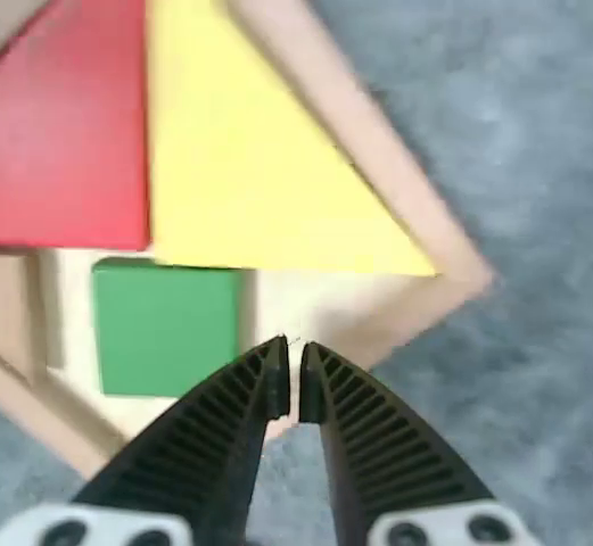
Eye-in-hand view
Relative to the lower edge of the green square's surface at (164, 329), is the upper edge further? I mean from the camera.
no
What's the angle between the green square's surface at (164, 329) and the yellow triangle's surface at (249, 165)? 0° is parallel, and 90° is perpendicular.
4 deg
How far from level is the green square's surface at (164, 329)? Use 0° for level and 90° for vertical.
2 deg
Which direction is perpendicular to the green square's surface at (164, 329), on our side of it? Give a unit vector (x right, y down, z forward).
[-0.06, 0.28, -0.96]
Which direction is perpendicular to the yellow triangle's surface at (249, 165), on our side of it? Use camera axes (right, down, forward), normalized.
[0.00, 0.30, -0.95]
